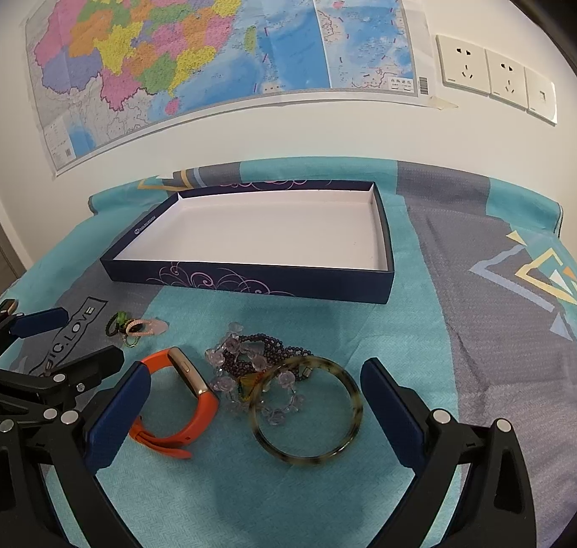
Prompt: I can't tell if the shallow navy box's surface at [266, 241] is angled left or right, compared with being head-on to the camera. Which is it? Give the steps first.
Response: Normal (right, down, forward): [-0.09, -0.76, -0.65]
Result: Left

